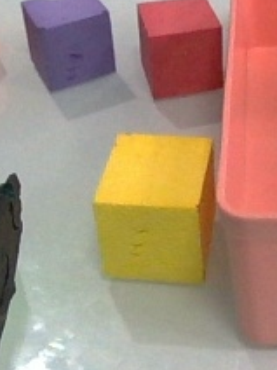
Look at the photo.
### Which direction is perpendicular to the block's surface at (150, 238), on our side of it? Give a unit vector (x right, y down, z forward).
[-0.23, 0.68, -0.70]

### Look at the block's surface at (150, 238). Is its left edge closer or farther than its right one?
Farther.

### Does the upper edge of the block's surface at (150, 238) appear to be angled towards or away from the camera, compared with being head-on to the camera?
Towards.

